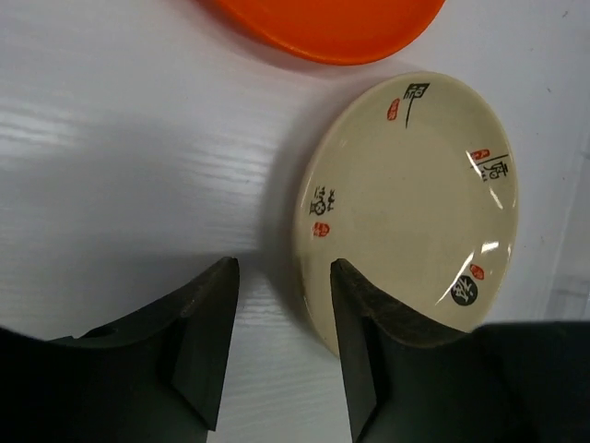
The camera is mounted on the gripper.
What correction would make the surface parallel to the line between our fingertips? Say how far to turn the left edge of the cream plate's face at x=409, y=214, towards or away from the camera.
turn it away from the camera by 27 degrees
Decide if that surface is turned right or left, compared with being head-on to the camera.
right
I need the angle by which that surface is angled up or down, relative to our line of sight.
down by 10 degrees
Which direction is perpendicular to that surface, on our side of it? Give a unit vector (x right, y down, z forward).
[0.45, 0.14, -0.88]
